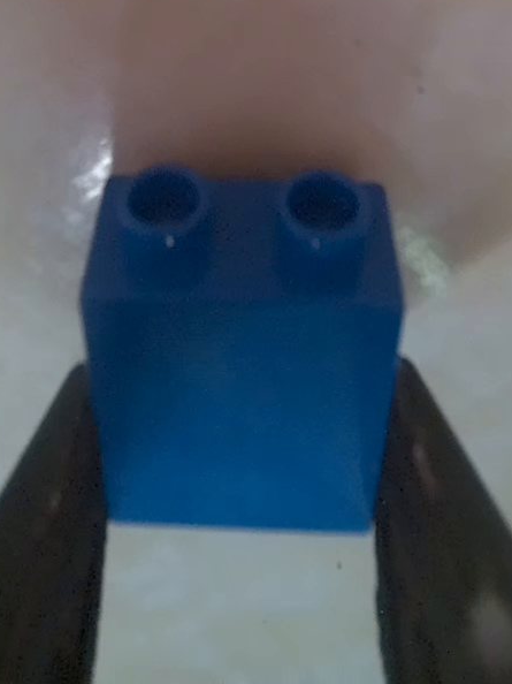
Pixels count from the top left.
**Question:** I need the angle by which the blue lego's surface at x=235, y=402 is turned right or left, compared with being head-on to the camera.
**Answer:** 4 degrees left

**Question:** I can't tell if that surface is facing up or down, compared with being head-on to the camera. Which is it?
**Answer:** down

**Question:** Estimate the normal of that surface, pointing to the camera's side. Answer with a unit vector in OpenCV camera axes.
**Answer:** [-0.03, 0.75, -0.66]

